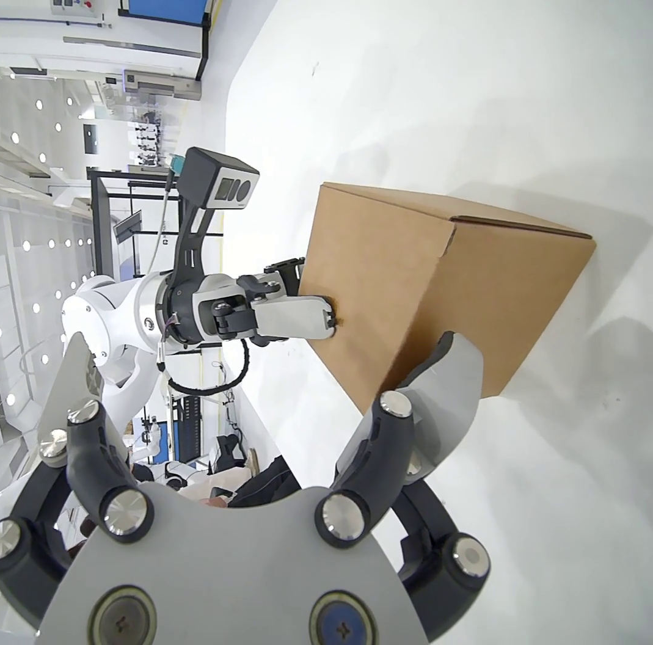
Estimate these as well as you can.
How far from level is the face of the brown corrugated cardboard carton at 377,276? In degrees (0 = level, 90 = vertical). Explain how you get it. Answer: Normal (right, down, forward): (-0.82, 0.08, -0.56)
Up: (-0.84, 0.07, -0.54)
Result: 2°.
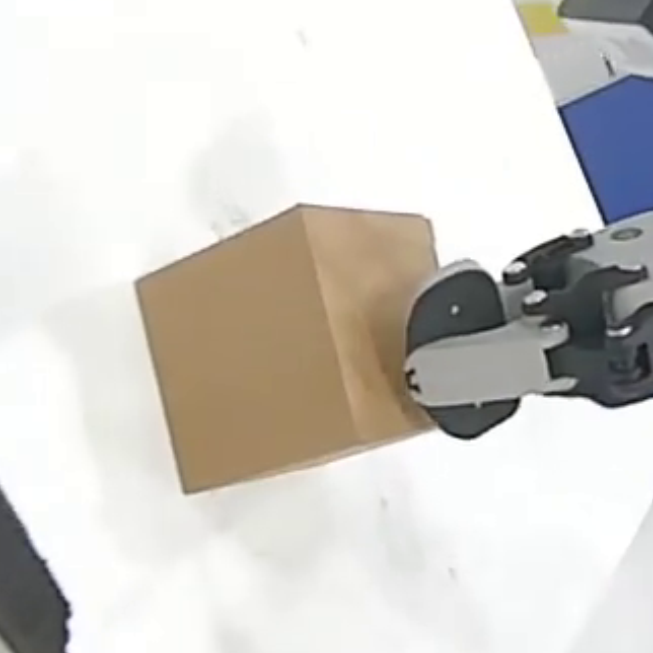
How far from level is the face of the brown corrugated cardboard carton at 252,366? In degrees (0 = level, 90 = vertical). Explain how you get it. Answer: Normal (right, down, forward): (-0.58, 0.06, -0.81)
Up: (0.75, -0.30, -0.59)
Result: 88°.
